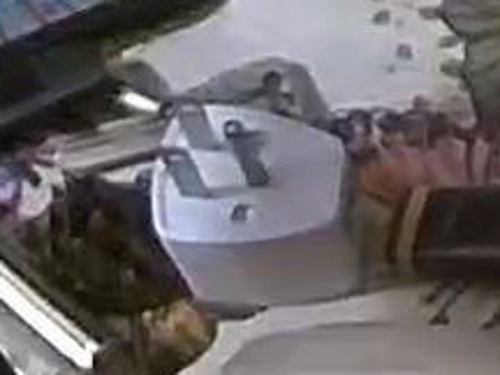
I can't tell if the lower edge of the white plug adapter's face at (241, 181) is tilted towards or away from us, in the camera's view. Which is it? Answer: towards us
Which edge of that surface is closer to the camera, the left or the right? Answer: the right edge
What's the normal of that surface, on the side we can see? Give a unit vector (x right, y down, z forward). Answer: x=-0.19, y=-0.55, z=-0.81
